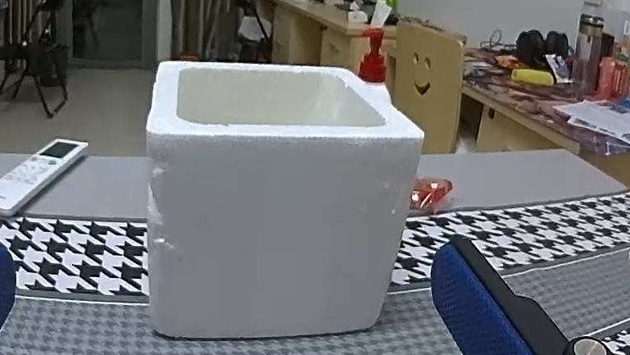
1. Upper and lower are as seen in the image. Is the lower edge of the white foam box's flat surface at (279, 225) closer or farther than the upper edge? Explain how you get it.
Normal (right, down, forward): (0.24, 0.44, -0.87)
Result: farther
